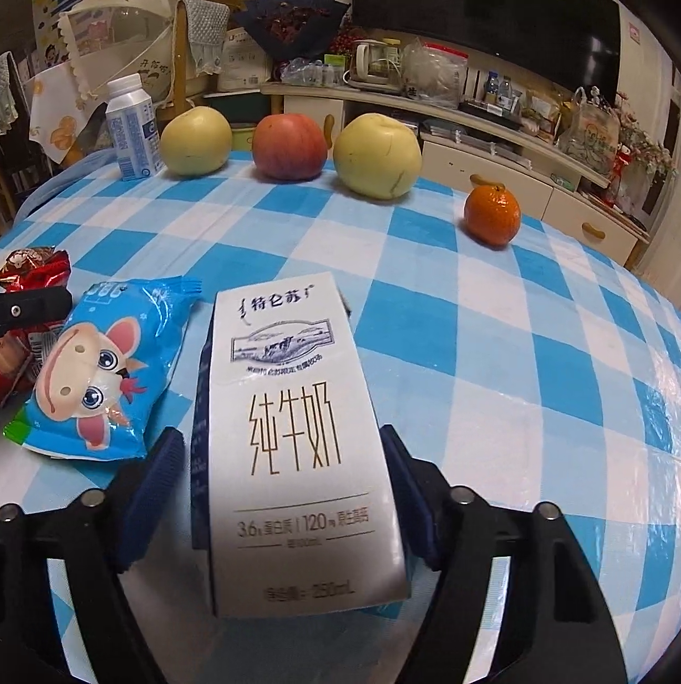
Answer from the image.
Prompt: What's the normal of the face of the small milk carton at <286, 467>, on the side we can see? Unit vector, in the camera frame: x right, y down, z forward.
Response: (0.00, -0.63, -0.78)

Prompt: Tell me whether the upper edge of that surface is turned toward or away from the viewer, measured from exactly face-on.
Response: Away from the viewer.

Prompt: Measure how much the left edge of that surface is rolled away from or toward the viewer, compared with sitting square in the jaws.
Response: Away from the viewer by 8 degrees.

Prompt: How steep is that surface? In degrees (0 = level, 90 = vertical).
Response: 6 degrees.

